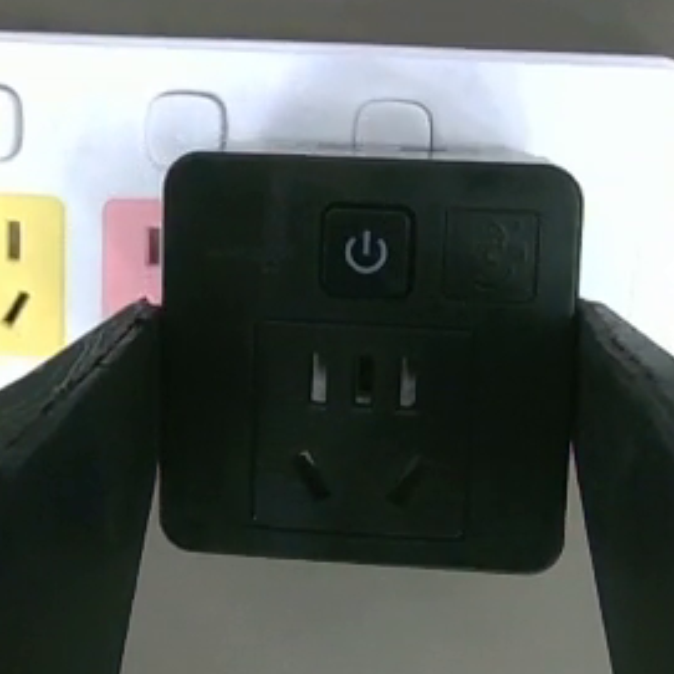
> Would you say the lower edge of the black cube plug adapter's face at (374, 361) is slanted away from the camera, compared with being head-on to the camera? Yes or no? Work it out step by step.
Normal (right, down, forward): [-0.06, 0.19, -0.98]
Result: yes
